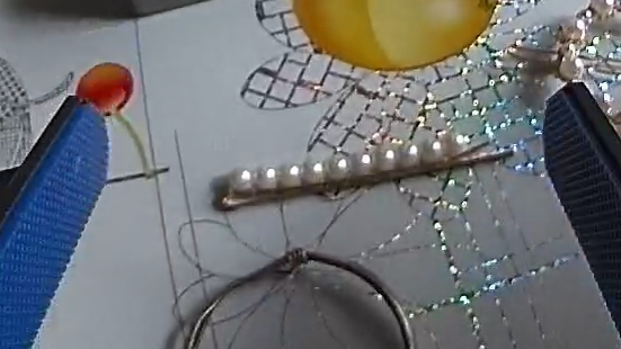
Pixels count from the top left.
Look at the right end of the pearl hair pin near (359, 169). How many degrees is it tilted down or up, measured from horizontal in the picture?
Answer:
Up by 10°
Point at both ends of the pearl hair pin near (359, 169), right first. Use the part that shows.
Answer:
(504, 138) and (212, 192)
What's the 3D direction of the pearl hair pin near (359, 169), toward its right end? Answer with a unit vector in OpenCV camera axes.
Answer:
x=0.98, y=-0.17, z=-0.04
